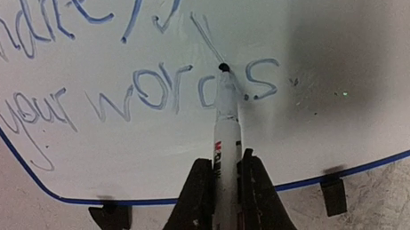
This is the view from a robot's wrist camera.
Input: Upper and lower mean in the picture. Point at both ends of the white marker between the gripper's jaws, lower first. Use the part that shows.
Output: (x=227, y=229) and (x=226, y=63)
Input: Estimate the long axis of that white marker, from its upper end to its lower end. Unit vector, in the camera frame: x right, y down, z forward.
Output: (-0.06, 0.63, -0.78)
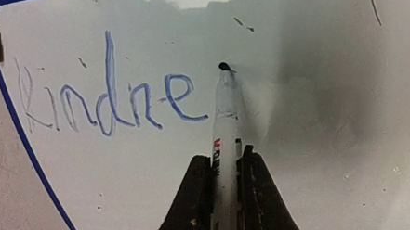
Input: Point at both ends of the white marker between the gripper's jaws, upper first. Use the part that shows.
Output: (x=228, y=63) and (x=225, y=229)
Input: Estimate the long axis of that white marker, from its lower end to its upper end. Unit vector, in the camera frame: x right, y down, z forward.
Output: (0.07, -0.52, 0.85)
